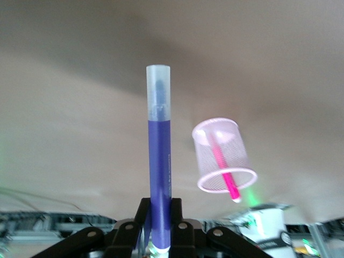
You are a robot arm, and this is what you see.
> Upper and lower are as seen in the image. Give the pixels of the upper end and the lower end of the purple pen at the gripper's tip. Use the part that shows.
column 157, row 65 and column 162, row 252
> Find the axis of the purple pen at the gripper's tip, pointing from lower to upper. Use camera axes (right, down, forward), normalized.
[-0.02, -0.99, -0.11]
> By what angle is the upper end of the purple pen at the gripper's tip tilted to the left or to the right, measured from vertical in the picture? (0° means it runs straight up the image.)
1 degree left
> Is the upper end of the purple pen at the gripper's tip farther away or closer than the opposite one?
closer
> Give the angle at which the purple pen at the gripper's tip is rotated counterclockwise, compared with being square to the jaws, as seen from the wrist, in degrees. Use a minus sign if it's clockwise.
0
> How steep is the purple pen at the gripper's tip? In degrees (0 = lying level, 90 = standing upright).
47 degrees
